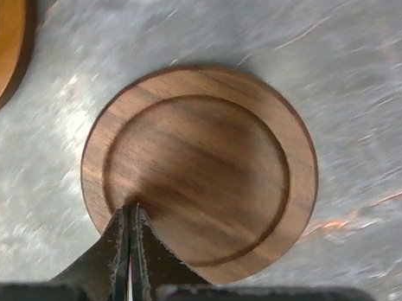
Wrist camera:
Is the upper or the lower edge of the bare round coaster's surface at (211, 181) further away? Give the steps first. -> Normal (right, down, forward): [-0.04, 0.26, -0.96]
Result: Lower.
